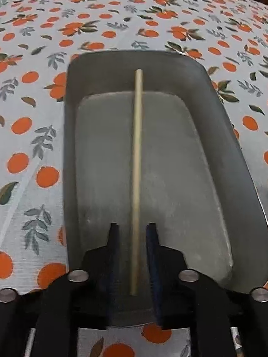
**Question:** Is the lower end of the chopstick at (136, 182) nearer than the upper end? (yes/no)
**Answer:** yes

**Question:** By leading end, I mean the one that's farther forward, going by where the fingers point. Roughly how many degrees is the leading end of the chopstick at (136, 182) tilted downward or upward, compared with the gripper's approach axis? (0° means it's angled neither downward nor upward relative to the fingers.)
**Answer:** 49° upward

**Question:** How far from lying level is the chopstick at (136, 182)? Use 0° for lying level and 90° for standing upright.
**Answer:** 2°

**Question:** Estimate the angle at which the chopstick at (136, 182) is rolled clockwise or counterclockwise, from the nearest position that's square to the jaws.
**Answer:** 2° clockwise

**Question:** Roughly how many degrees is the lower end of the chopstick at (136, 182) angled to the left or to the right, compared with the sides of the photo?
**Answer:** 1° to the left

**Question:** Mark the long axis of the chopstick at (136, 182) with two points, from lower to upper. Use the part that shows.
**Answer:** (134, 295) and (138, 69)

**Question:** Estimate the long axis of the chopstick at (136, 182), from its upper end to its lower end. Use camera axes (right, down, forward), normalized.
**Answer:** (-0.02, 0.91, -0.40)

